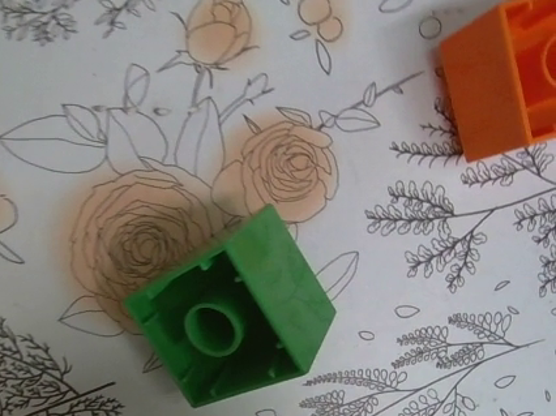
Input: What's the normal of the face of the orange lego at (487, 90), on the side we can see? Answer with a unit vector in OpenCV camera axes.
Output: (-0.89, 0.26, -0.38)
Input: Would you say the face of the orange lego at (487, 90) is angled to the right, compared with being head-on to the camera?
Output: no
